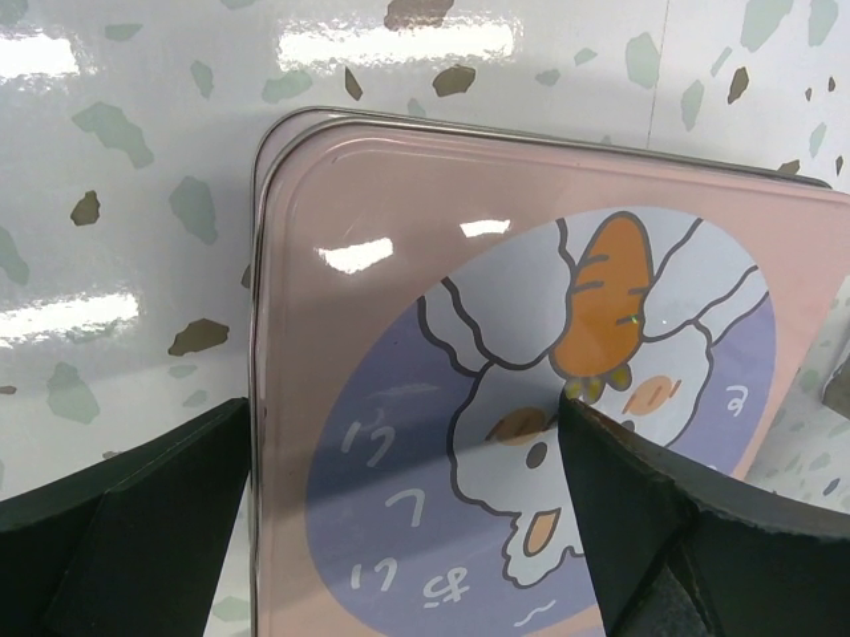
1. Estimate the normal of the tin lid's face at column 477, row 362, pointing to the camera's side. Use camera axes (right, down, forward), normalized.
[0.33, 0.43, -0.84]
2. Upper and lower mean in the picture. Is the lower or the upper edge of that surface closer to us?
The upper edge
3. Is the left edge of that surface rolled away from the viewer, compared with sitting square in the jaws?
Nope
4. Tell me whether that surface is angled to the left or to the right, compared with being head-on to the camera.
To the right
